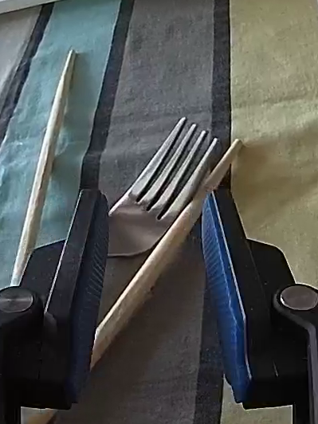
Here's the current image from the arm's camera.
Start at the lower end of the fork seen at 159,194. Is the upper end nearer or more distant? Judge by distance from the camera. more distant
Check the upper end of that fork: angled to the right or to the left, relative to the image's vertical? to the right
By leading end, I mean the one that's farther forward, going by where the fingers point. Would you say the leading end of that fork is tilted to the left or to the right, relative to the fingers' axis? to the right
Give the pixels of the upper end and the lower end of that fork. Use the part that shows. 204,130 and 113,257
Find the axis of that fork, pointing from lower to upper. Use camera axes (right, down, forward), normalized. [0.56, -0.79, 0.26]
